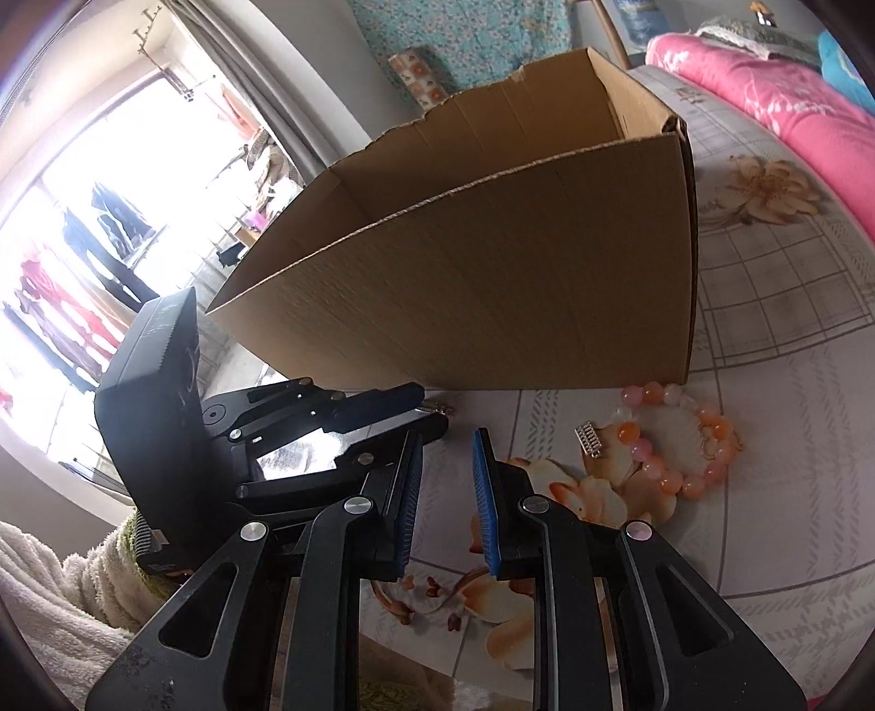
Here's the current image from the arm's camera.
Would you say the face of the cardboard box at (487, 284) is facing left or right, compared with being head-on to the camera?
Left
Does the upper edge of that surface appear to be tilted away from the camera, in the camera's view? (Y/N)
N
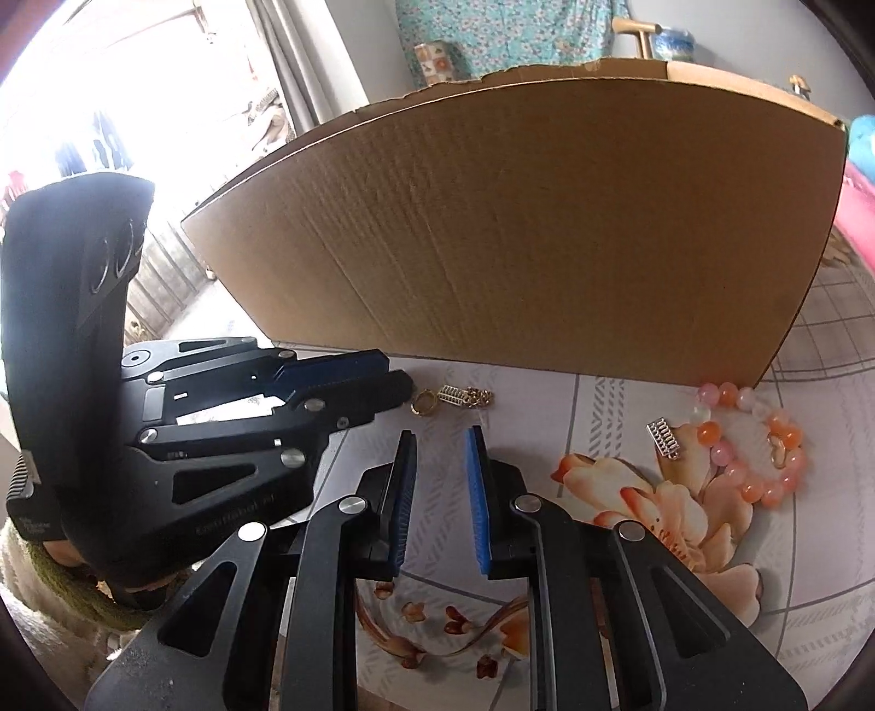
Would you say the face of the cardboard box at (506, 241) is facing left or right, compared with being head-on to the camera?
Left
